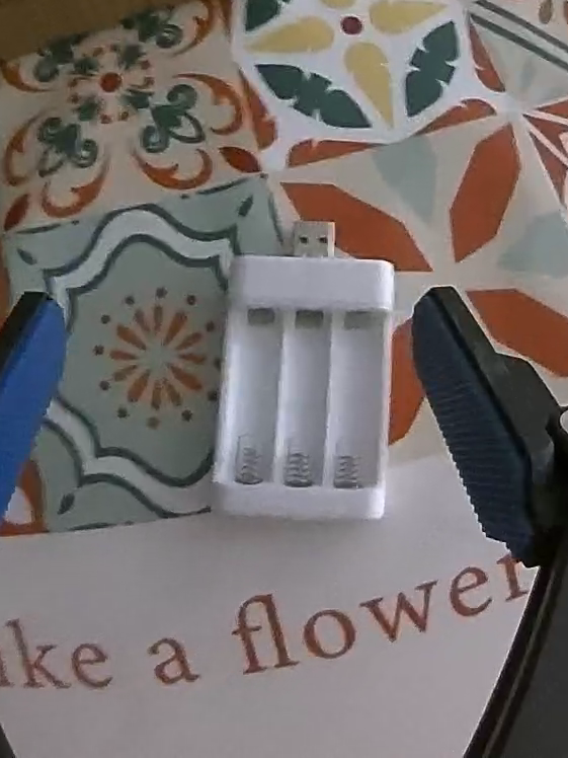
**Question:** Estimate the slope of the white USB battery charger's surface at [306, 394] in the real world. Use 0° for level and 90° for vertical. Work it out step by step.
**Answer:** Normal (right, down, forward): (-0.24, -0.11, -0.96)
Up: (-0.02, -0.08, -1.00)
Result: 13 deg.

